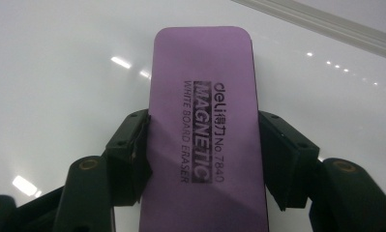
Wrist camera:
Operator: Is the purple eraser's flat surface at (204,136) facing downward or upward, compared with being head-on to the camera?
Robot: up
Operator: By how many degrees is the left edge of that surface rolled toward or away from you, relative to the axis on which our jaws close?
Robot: away by 5°
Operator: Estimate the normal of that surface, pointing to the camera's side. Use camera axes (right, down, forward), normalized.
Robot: (-0.02, -0.29, -0.96)
